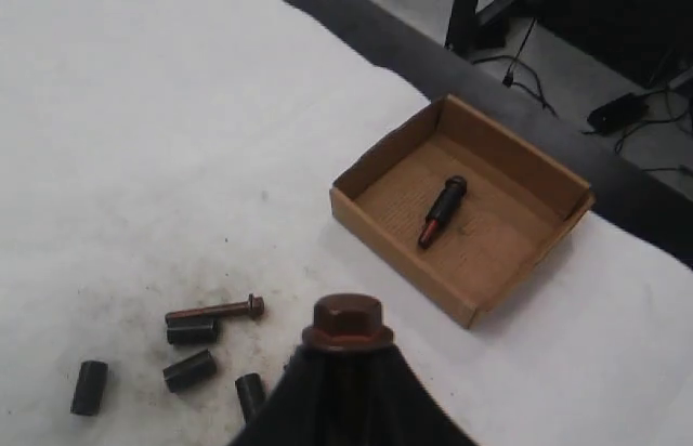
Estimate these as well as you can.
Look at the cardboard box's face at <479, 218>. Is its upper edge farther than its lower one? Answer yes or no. Yes.
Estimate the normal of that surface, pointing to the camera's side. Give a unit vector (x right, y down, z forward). (0.02, -0.53, -0.85)
